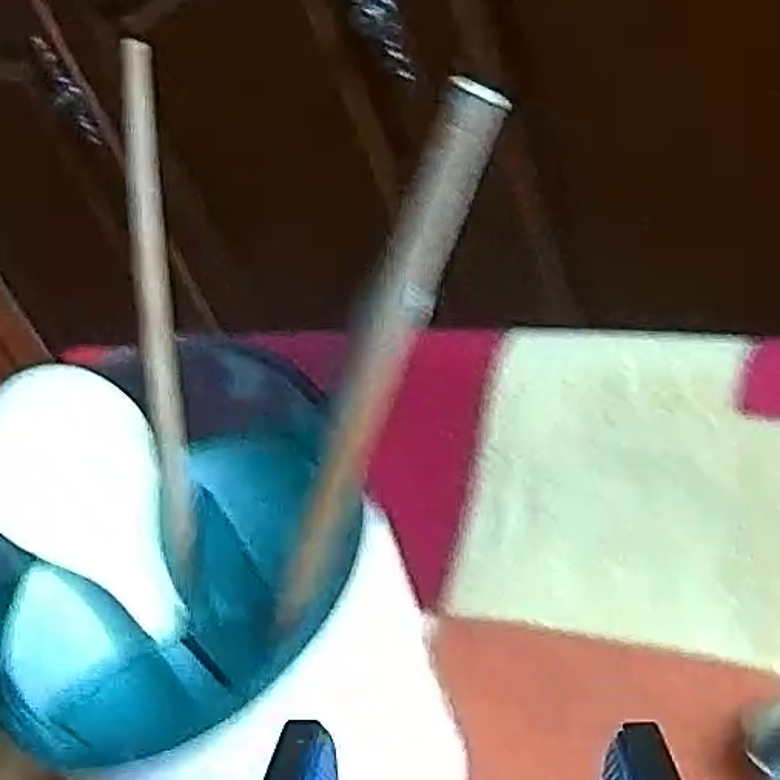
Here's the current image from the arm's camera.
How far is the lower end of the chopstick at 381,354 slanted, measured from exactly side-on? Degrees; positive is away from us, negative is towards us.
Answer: 35
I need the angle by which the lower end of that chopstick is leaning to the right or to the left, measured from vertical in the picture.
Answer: left by 20 degrees
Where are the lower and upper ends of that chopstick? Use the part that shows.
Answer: 287,628 and 481,83
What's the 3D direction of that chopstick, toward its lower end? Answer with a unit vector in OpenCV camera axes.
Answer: x=-0.29, y=0.78, z=0.55
